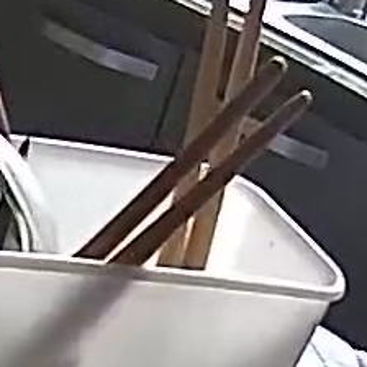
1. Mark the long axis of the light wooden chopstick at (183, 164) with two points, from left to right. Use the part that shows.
(83, 263) and (282, 65)
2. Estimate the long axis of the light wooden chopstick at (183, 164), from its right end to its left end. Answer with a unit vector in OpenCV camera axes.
[-0.70, 0.68, 0.23]
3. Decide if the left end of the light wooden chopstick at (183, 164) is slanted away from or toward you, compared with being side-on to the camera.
away
